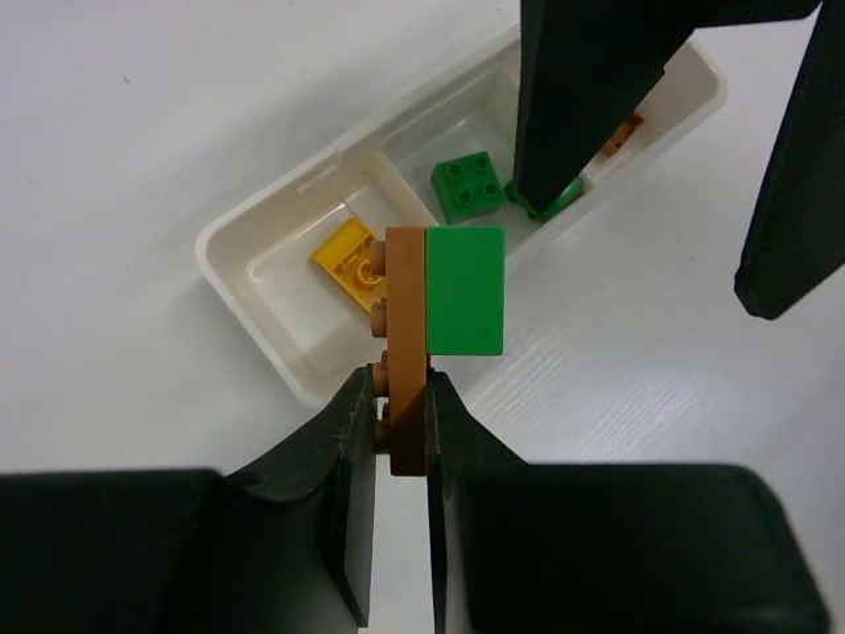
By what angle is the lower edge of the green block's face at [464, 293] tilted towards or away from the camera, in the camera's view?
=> 4° away
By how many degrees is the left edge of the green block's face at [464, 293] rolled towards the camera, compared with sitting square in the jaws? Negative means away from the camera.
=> -2
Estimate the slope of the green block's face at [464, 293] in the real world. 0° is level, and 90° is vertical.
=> 18°
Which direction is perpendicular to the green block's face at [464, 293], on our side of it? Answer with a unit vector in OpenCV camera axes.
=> (-0.04, 0.11, -0.99)
